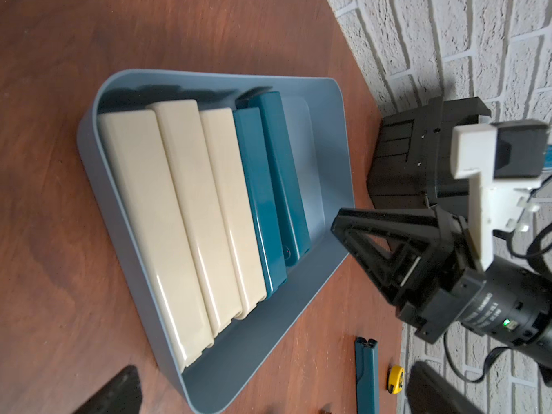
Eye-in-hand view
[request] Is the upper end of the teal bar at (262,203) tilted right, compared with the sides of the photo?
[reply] No.
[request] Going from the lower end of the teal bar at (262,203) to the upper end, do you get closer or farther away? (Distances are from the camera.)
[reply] Closer.
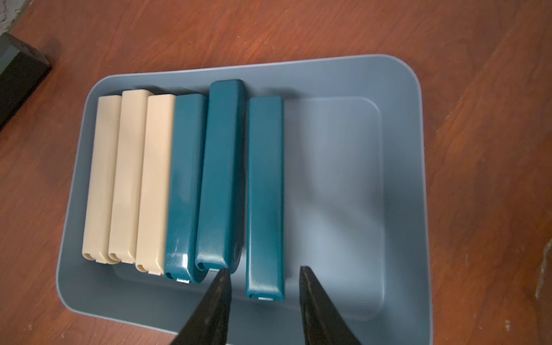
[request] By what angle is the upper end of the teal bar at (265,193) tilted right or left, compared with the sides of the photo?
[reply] 0°.
